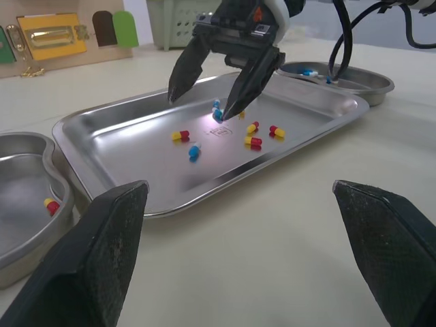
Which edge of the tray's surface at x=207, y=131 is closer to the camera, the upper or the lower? the lower edge
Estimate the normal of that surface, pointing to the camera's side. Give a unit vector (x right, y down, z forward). x=-0.02, y=-0.83, z=-0.56
